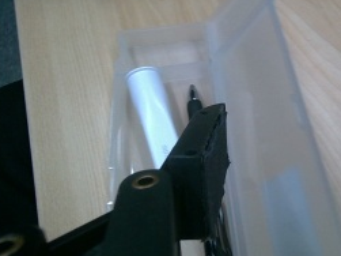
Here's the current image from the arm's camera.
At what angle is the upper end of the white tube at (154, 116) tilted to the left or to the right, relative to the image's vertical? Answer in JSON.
{"direction": "left", "degrees": 17}
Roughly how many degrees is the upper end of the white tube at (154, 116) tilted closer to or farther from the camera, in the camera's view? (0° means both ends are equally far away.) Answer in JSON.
{"direction": "farther", "degrees": 29}
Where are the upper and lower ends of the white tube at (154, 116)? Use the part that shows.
(139, 67) and (168, 164)
